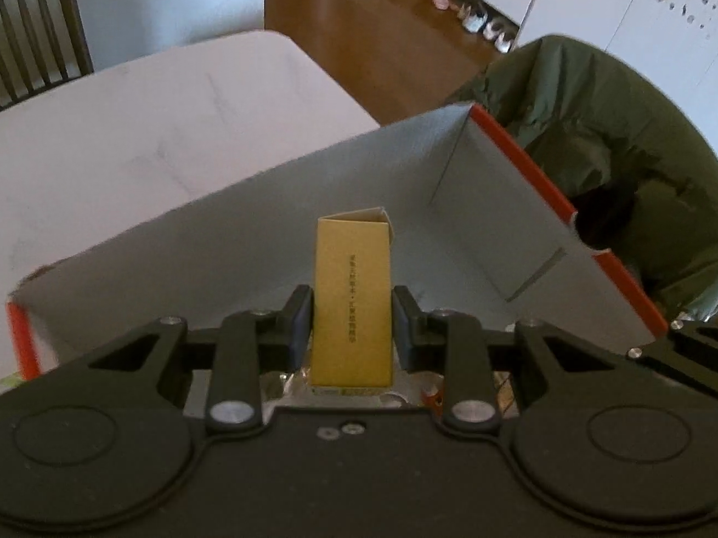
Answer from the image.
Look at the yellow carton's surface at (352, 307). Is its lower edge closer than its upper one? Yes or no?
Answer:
yes
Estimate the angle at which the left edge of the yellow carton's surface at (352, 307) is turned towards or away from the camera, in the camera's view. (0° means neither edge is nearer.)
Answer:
towards the camera by 3 degrees
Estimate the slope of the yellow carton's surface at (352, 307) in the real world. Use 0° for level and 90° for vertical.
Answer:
5 degrees
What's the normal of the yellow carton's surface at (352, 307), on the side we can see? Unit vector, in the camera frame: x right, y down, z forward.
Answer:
x=0.06, y=-0.40, z=-0.91
